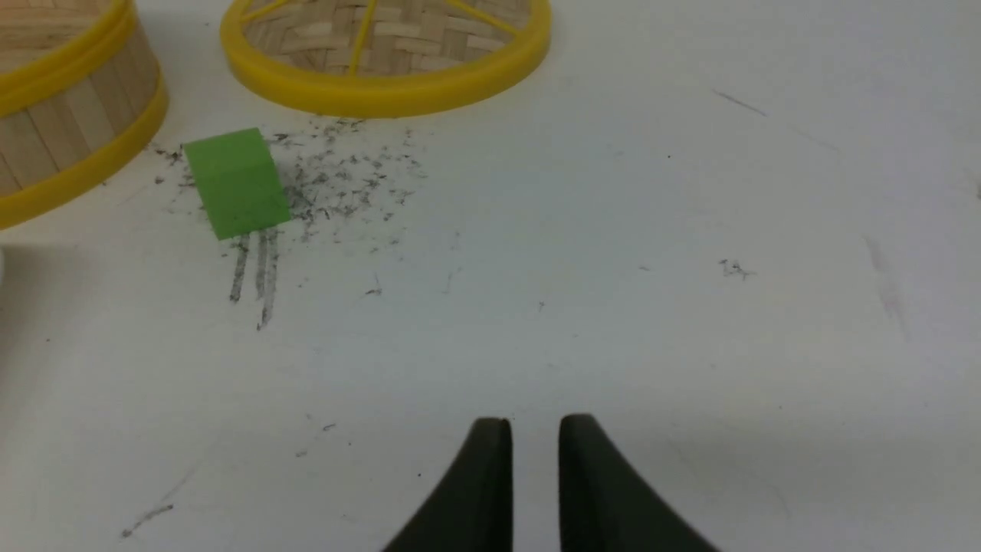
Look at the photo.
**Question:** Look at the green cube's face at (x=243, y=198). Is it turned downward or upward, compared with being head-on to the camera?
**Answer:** down

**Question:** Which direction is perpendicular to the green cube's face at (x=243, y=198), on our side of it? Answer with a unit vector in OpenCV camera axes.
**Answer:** (0.37, 0.59, -0.72)

